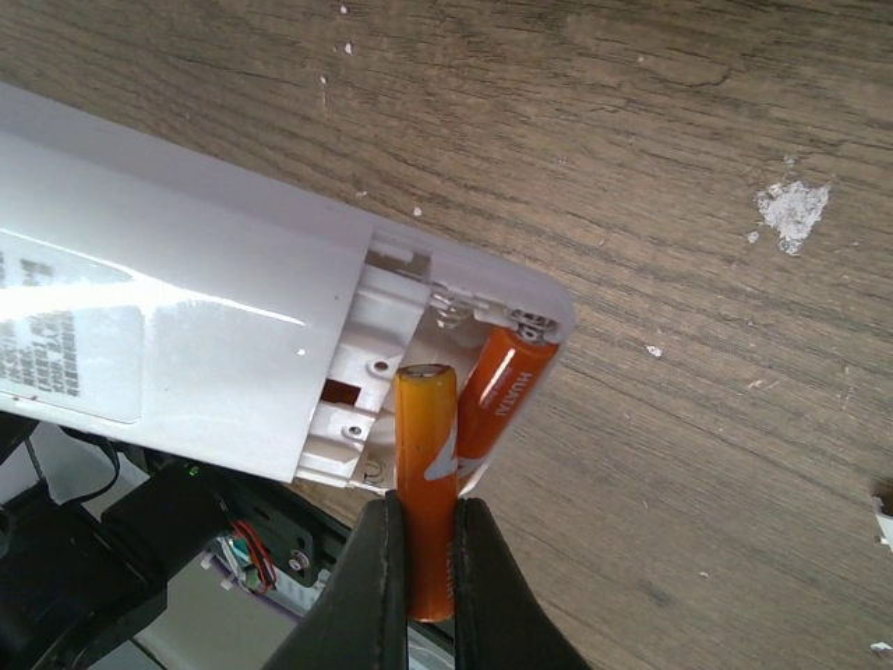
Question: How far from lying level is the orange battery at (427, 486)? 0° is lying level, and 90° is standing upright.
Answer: 16 degrees

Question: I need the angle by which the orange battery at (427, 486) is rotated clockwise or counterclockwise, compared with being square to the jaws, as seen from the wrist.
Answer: Counterclockwise by 3 degrees

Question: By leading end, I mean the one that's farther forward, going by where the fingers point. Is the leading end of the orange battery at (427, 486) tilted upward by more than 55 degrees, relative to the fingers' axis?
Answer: Yes

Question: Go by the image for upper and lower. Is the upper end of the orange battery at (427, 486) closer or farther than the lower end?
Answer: Closer

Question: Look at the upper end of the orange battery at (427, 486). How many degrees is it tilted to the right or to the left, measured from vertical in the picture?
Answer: To the left by 3 degrees

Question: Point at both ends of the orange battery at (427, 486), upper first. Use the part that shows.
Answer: (420, 364) and (434, 621)

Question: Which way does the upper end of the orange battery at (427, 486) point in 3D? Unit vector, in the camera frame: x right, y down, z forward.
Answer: x=-0.04, y=-0.98, z=-0.17

